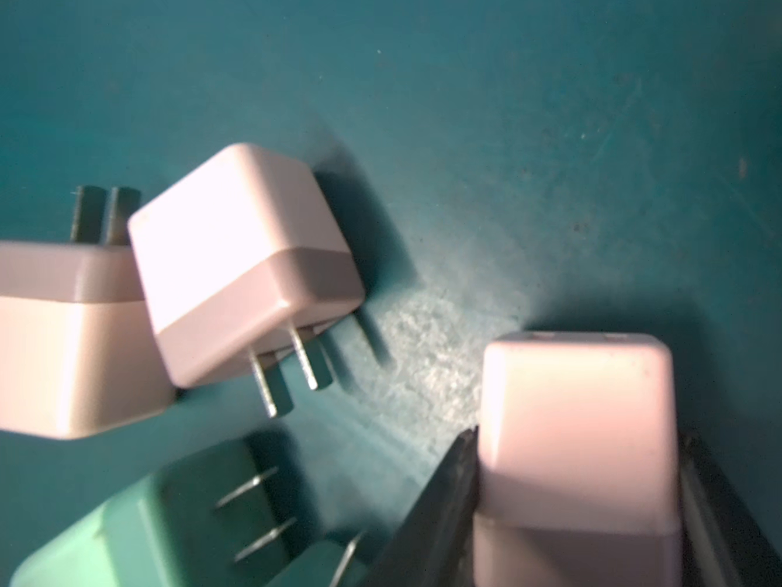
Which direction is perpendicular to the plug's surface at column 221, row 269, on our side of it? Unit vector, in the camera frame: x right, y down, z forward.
[-0.49, -0.05, -0.87]
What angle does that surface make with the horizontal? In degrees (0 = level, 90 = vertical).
3 deg
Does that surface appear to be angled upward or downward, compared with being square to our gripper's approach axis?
up
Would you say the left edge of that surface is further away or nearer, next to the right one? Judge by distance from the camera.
further away
